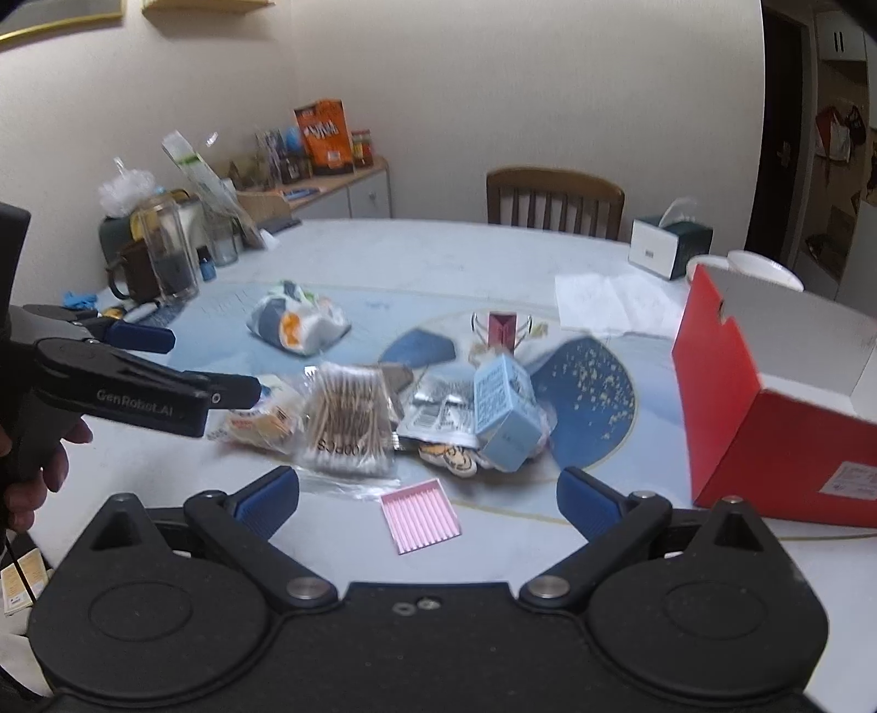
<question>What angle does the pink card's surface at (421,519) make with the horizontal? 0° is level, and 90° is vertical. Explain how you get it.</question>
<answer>Normal (right, down, forward): (-0.03, -0.79, -0.61)
Up: (-0.03, -0.82, -0.57)
Result: 2 degrees.</answer>
